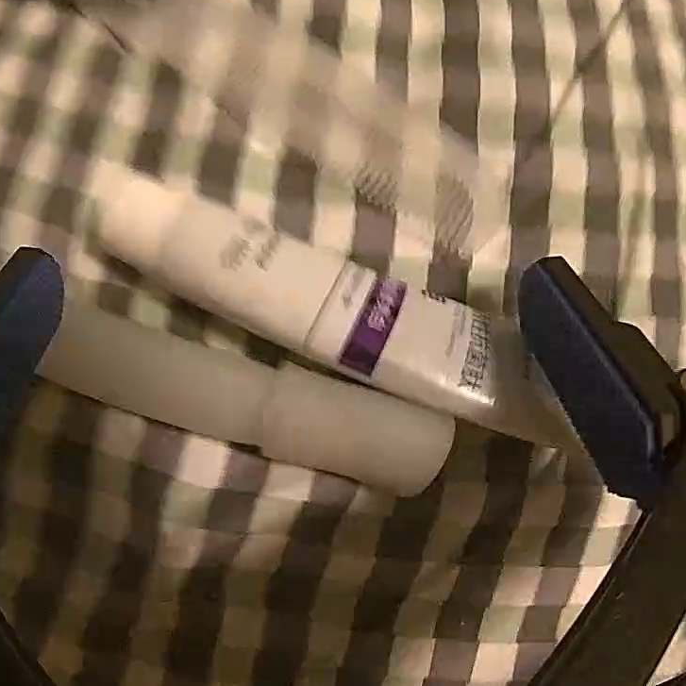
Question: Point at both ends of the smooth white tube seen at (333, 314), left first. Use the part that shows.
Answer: (91, 186) and (585, 414)

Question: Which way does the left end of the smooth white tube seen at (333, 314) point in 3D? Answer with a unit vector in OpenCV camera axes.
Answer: (-0.90, -0.43, -0.01)

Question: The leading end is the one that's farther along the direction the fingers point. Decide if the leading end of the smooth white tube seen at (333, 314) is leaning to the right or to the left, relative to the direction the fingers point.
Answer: Left

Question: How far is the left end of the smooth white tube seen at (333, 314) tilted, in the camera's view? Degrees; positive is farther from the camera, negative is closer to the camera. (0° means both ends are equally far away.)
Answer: 2

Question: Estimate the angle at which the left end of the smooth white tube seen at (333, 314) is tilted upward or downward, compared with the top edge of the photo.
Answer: 25° up

